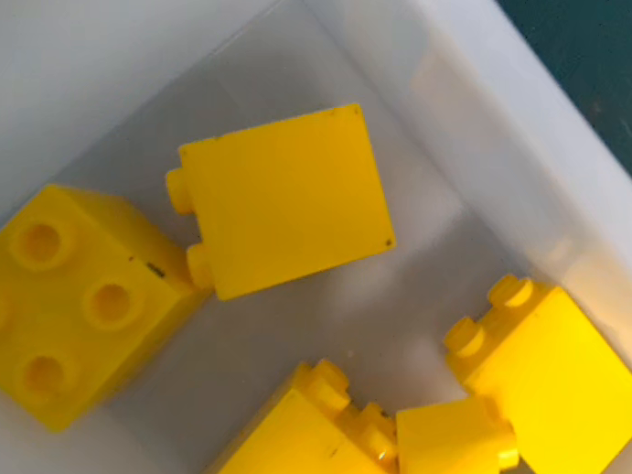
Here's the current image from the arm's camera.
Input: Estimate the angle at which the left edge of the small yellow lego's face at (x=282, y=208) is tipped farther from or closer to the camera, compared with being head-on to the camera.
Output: 6 deg farther.
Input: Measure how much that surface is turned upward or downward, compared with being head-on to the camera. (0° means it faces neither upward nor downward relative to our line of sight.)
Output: 3 deg up.
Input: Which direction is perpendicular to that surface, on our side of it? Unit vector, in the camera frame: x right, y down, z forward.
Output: (-0.06, 0.00, -1.00)
